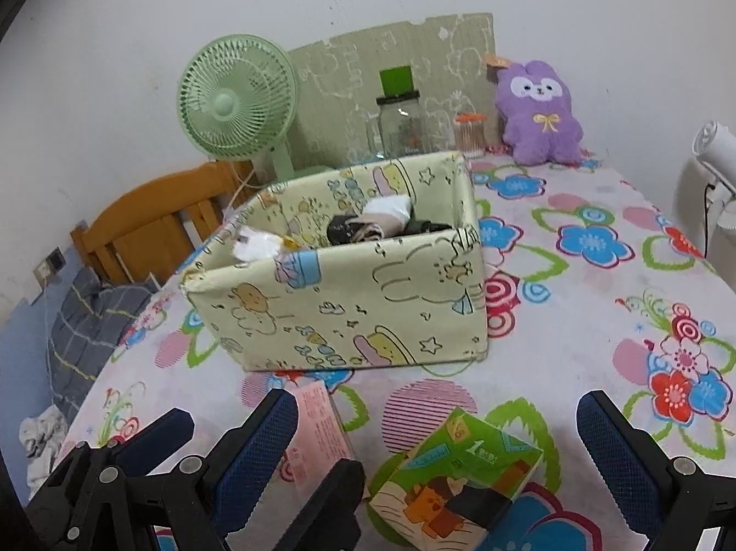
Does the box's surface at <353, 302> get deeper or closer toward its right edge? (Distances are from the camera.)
closer
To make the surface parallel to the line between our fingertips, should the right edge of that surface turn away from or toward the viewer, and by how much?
turn it 1 degree toward the viewer
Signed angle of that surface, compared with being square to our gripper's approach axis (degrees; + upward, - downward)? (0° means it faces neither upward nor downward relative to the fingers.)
-25
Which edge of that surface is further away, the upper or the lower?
lower
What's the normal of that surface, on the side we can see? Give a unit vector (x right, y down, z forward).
[-0.15, 0.60, -0.79]
